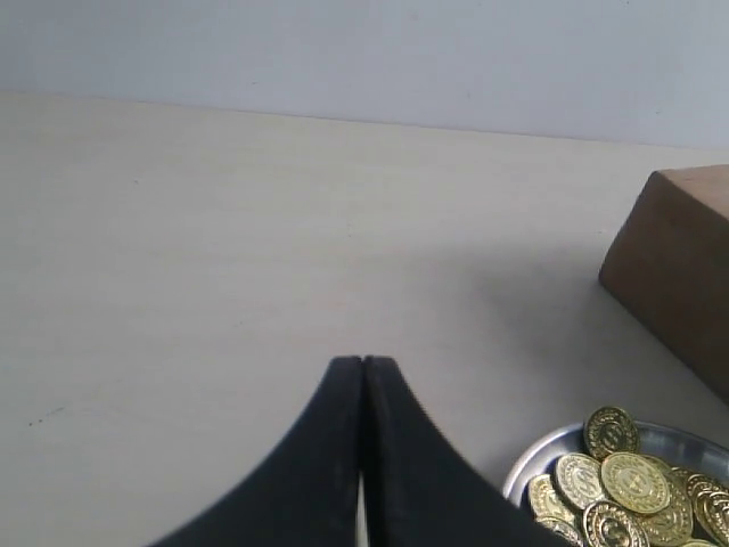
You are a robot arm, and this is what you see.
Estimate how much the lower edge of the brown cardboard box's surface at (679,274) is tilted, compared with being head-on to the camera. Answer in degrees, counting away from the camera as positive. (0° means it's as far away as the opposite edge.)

11

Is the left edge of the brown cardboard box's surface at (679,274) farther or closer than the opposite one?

farther

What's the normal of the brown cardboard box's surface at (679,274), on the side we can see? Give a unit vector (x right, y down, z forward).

[-0.92, 0.14, -0.37]

